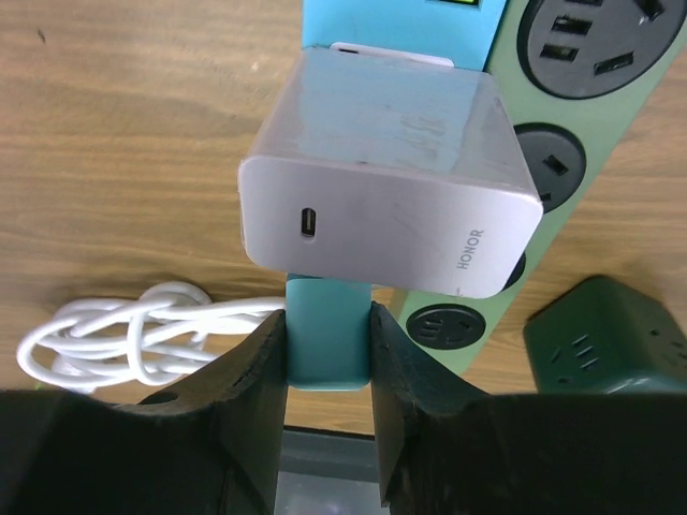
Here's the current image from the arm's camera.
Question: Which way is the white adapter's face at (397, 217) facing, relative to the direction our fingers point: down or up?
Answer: Up

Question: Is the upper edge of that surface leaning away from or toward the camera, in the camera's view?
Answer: Toward

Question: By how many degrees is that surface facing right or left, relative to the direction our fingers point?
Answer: 7 deg left

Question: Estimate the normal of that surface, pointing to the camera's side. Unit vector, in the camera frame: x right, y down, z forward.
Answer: [-0.12, 0.64, -0.76]

